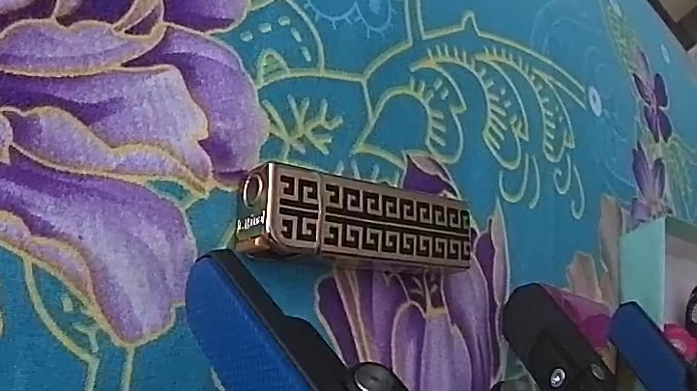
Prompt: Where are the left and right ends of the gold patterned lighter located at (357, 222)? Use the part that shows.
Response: (238, 204) and (475, 237)

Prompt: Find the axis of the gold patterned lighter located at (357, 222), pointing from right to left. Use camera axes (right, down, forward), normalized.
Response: (-0.76, -0.14, -0.63)

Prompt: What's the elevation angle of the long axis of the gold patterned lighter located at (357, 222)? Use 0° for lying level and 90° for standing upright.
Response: 1°

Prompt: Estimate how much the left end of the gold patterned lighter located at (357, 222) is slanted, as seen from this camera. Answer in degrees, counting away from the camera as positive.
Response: -43

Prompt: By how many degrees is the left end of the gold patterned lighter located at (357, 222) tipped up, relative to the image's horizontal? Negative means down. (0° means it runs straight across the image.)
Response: 8

